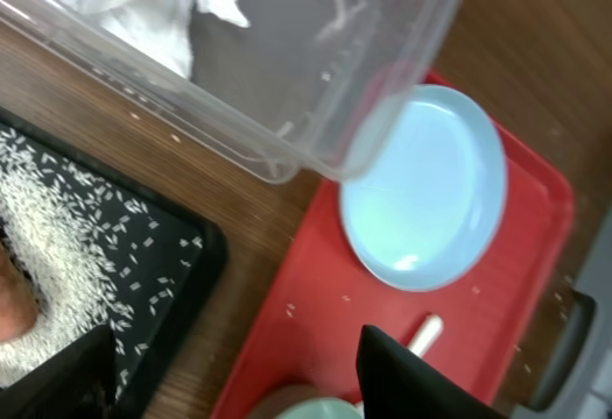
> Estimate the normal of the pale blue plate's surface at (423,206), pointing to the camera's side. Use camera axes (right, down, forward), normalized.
[0.45, 0.12, -0.88]
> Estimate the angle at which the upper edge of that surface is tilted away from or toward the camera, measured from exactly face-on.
9 degrees toward the camera
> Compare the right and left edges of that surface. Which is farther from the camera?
The right edge
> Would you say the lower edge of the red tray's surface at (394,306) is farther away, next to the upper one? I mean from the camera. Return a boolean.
True
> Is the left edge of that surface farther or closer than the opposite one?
Closer
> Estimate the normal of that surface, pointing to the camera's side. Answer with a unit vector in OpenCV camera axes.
[0.46, 0.11, -0.88]
